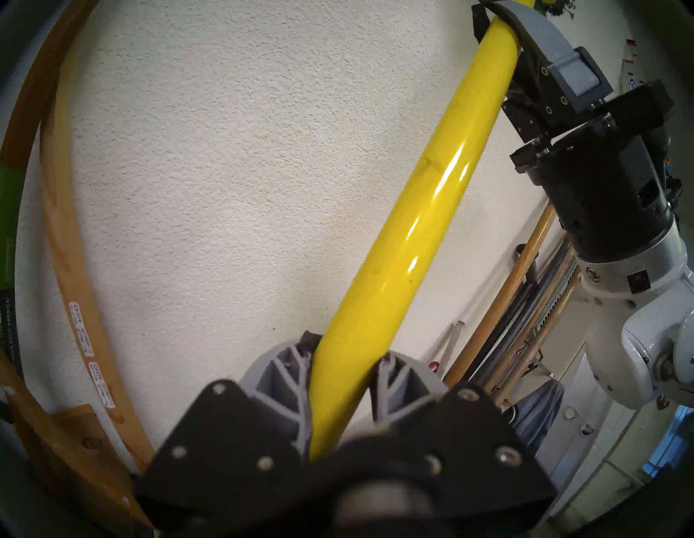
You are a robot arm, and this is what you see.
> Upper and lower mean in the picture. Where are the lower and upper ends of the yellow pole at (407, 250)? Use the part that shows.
(302, 453) and (508, 22)
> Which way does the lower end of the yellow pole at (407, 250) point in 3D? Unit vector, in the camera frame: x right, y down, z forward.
x=-0.46, y=0.89, z=-0.07
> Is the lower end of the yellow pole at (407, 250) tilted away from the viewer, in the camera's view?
Nope.
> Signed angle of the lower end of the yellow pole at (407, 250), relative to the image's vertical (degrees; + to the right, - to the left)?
-26
